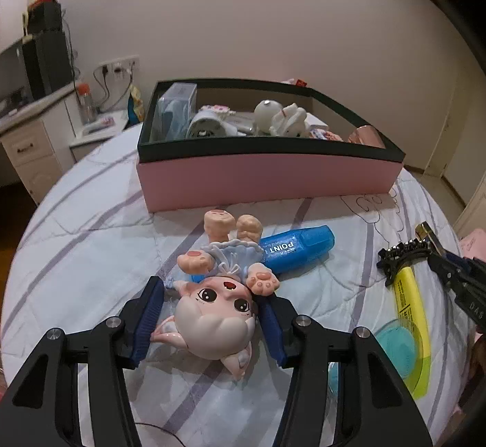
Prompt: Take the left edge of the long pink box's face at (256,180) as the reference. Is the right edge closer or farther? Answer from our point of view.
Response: farther

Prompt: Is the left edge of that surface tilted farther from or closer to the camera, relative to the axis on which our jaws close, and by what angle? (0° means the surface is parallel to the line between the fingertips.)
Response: 8° closer

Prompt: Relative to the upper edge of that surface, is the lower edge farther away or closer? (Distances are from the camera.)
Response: farther away

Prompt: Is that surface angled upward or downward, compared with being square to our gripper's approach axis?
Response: down

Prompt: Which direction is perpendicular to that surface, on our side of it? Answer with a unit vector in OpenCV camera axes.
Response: x=0.26, y=0.72, z=-0.64

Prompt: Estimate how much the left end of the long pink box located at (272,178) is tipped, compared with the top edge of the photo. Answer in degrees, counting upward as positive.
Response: -3

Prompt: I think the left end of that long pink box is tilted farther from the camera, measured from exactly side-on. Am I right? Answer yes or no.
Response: no

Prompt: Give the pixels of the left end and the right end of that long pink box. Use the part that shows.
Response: (139,191) and (403,178)

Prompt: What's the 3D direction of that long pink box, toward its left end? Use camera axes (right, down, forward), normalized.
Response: x=-0.96, y=0.11, z=-0.26

